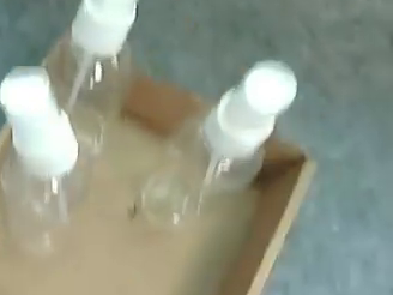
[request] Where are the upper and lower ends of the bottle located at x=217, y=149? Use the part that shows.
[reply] x=293, y=70 and x=149, y=219
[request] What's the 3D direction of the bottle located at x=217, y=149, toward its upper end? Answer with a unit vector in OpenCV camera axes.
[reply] [0.27, -0.33, -0.90]
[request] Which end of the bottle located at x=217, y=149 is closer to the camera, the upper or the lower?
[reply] the upper end
